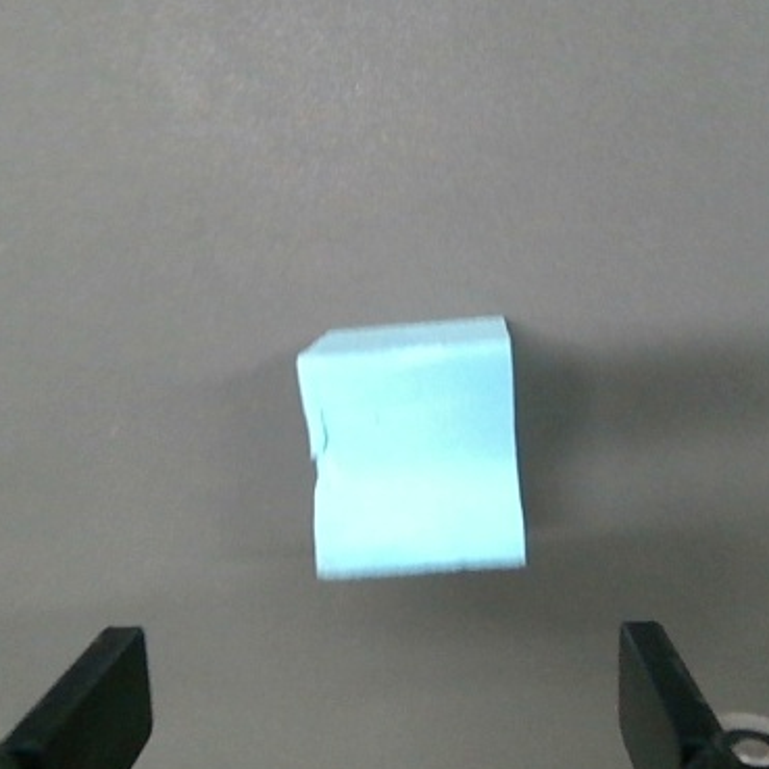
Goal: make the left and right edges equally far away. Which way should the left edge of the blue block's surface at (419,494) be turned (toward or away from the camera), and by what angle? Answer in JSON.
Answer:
{"turn": "toward", "degrees": 8}
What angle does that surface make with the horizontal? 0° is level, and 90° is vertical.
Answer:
18 degrees
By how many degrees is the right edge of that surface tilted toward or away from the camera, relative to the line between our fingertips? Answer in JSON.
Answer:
{"direction": "toward", "degrees": 7}
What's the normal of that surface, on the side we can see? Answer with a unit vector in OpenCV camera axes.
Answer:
x=-0.19, y=-0.12, z=-0.98
